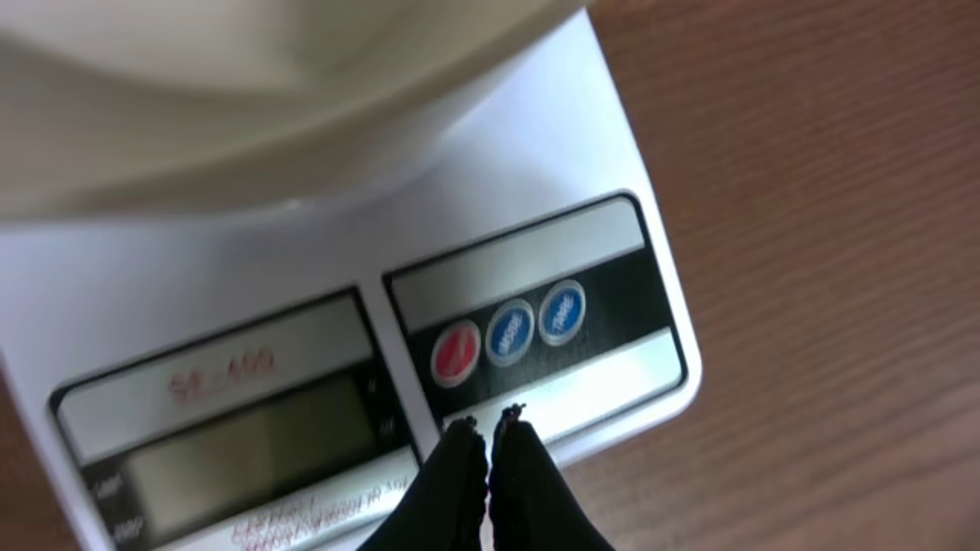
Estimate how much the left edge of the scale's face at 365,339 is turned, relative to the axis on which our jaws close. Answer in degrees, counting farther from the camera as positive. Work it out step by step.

Normal (right, down, forward): [0.19, 0.01, -0.98]
Line between the fingertips: [1.00, 0.01, -0.01]
Result: -11

